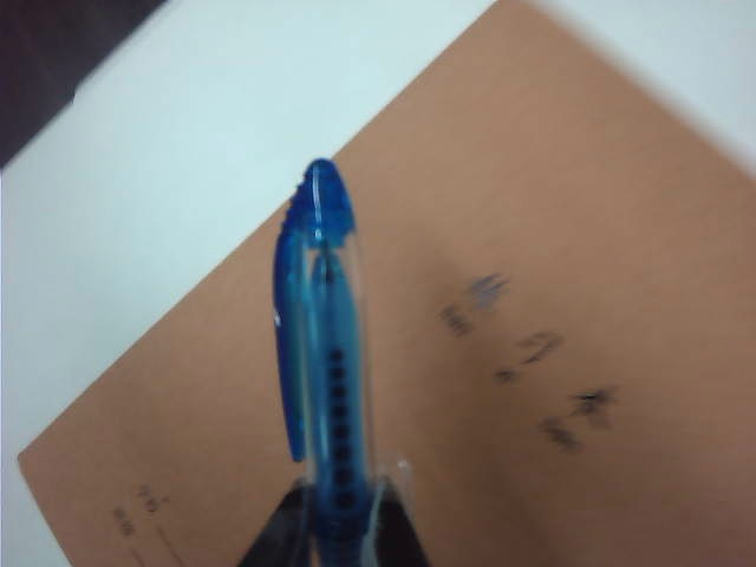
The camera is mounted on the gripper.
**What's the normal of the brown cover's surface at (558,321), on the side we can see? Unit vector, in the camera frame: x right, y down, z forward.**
(-0.26, -0.16, -0.95)

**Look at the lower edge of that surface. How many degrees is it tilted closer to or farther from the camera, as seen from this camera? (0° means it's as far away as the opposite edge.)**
6 degrees closer to the camera

